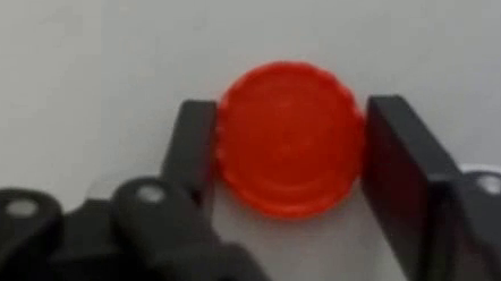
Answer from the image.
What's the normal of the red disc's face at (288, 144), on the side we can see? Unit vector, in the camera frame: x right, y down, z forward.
[0.17, -0.01, -0.98]

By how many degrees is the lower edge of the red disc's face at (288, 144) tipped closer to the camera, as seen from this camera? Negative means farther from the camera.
0

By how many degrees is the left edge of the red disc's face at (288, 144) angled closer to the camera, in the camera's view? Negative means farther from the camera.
13

